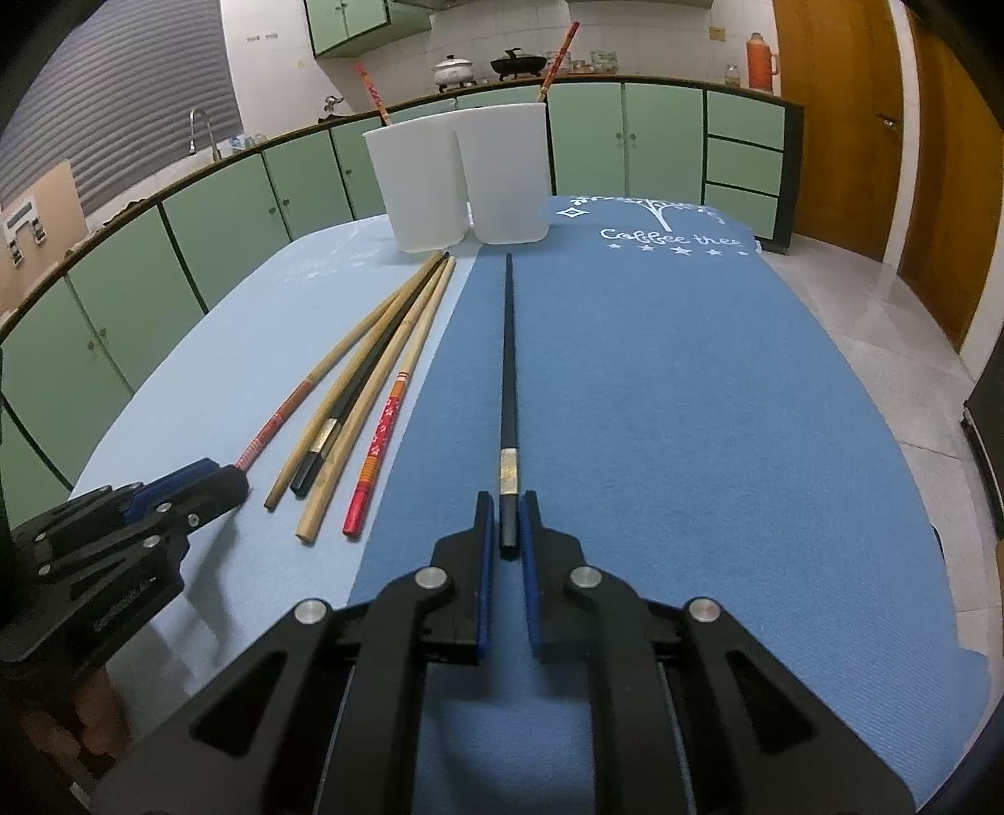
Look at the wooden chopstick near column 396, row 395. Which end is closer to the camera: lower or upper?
the lower end
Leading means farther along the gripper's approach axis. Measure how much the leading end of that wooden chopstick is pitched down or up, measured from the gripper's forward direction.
up by 31 degrees
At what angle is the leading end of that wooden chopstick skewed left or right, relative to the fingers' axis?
right by 5 degrees
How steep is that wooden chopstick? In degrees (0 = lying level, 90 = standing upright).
0 degrees
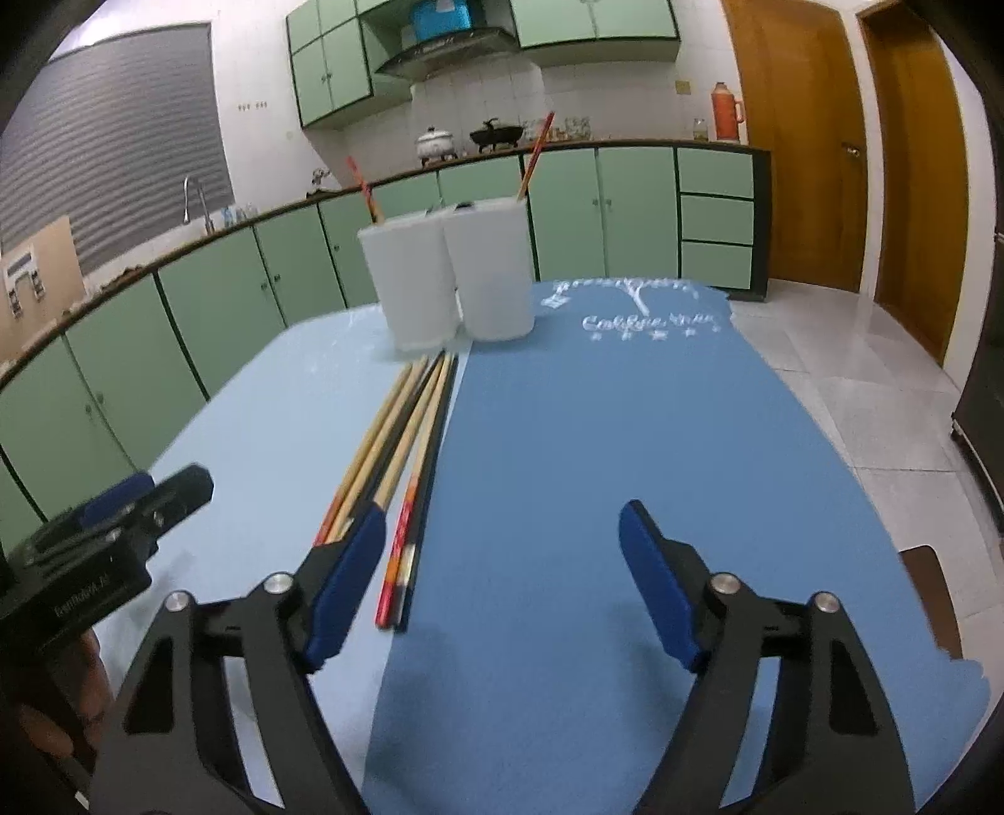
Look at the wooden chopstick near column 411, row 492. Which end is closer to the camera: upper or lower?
the lower end
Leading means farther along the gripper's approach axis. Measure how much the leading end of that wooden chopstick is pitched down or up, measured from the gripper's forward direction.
up by 20 degrees
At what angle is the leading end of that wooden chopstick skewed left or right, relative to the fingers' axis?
right by 1 degree
